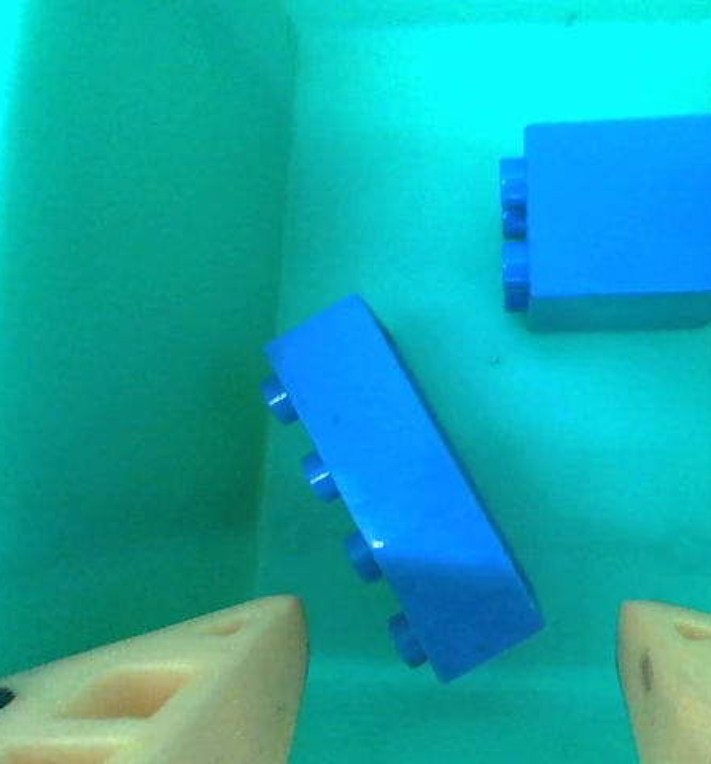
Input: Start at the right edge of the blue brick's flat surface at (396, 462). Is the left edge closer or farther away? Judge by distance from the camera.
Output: Farther away.
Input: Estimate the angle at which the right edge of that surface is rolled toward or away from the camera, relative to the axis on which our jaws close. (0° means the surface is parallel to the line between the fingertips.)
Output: 3 degrees toward.
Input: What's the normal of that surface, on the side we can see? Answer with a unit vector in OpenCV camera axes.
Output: (-0.24, -0.17, -0.96)
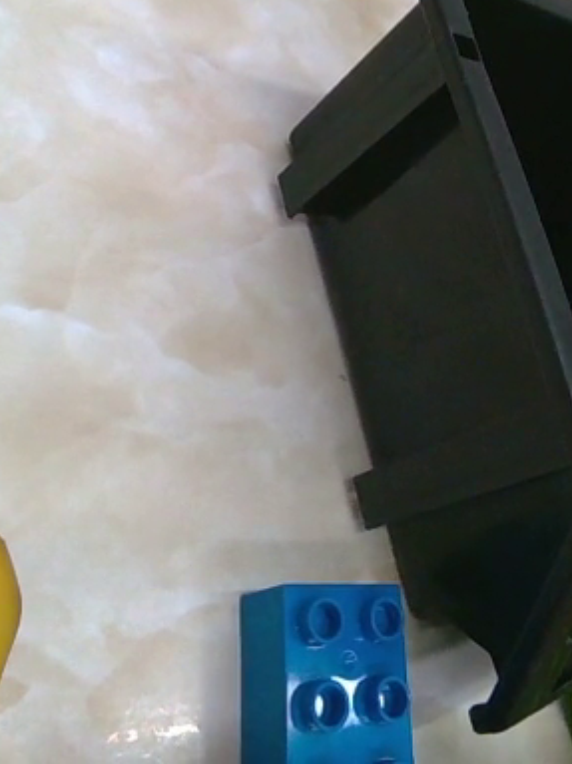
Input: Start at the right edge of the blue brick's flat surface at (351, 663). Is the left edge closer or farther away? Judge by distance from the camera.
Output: Closer.
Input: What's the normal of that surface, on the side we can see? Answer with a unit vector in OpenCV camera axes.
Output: (0.48, -0.29, -0.83)
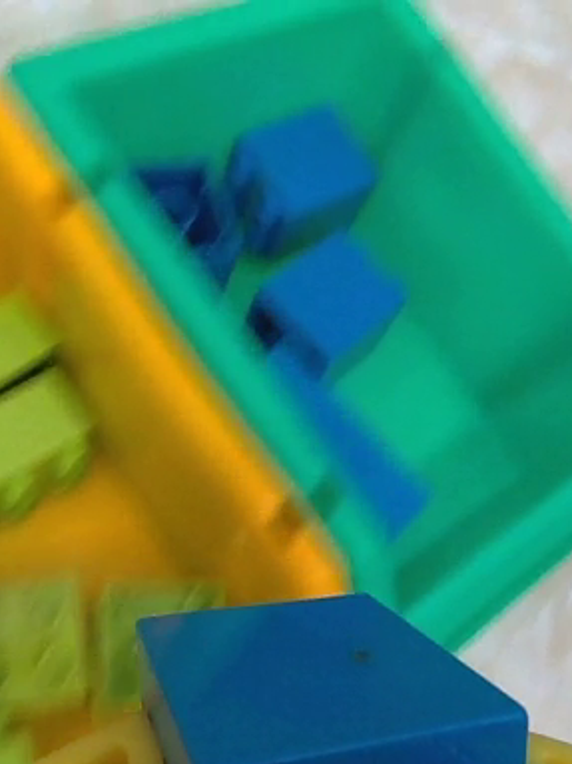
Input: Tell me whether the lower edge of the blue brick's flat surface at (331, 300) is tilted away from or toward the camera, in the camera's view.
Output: Toward.
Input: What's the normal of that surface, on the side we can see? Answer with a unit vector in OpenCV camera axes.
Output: (0.30, -0.41, -0.86)
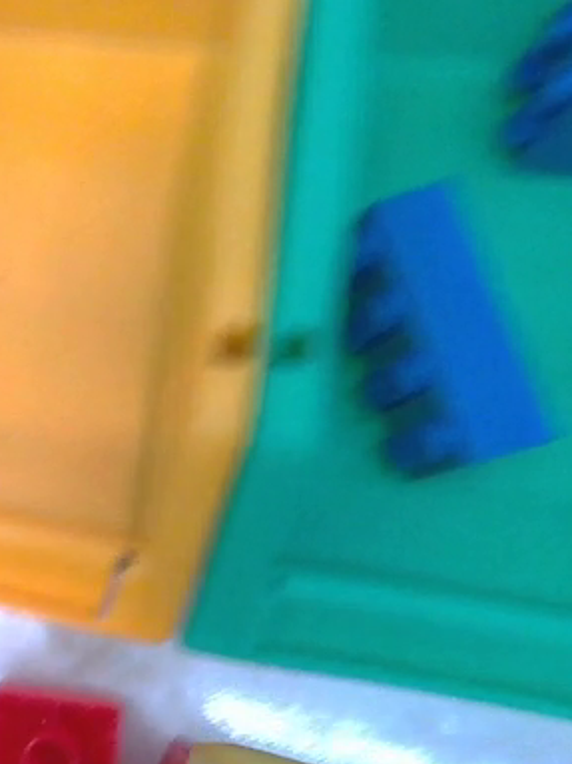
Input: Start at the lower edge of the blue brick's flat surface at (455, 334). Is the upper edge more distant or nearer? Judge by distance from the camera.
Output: More distant.
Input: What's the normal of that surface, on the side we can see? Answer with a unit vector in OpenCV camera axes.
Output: (0.23, -0.23, -0.94)
